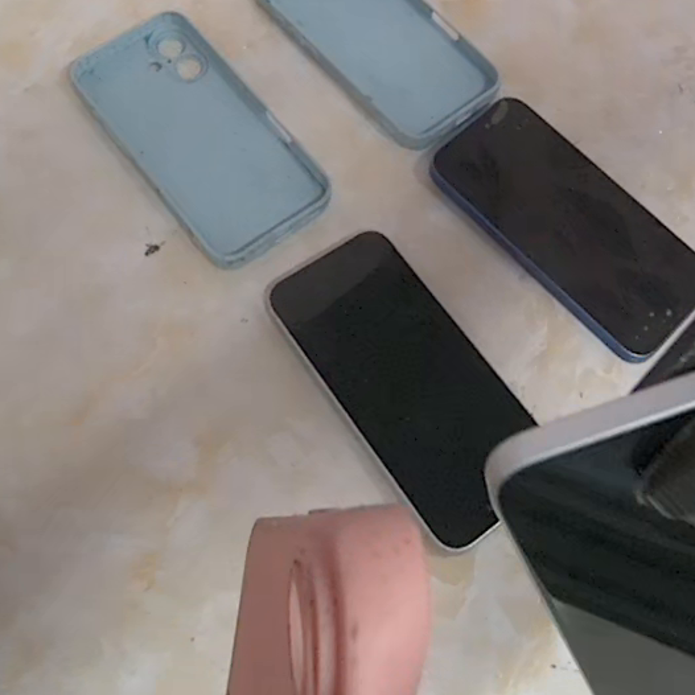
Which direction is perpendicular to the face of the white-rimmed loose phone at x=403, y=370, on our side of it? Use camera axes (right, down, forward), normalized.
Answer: [0.07, -0.47, -0.88]
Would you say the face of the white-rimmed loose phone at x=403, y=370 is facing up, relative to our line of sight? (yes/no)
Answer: Yes
